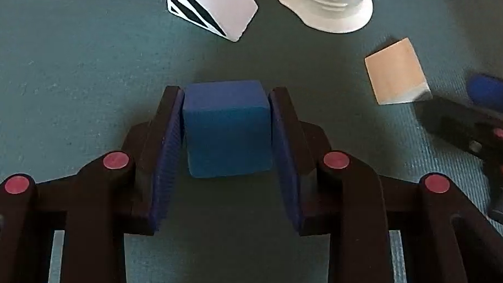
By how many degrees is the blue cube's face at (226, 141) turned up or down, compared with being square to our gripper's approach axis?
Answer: up by 4°
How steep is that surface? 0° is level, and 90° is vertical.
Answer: 55°
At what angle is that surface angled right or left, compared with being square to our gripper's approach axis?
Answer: right by 4°
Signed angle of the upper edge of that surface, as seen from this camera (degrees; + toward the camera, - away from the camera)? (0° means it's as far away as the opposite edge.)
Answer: 34
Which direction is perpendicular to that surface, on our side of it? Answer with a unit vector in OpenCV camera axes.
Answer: [0.14, 0.56, -0.81]
